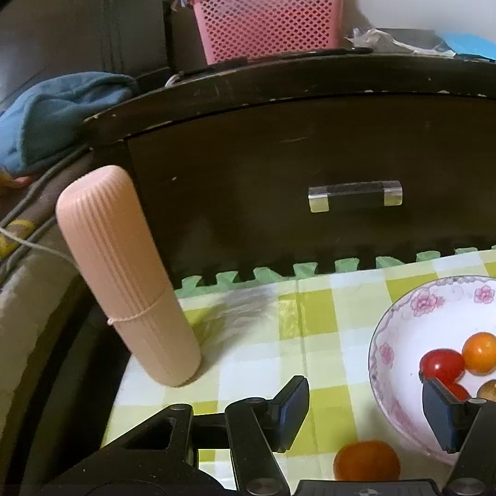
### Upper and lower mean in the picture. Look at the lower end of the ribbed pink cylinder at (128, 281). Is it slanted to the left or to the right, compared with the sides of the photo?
To the right.

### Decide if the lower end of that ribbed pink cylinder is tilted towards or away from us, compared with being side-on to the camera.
Away from us.

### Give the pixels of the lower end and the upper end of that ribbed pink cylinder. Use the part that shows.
(183, 383) and (89, 173)

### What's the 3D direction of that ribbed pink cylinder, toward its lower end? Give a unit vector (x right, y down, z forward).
x=0.19, y=0.84, z=0.51

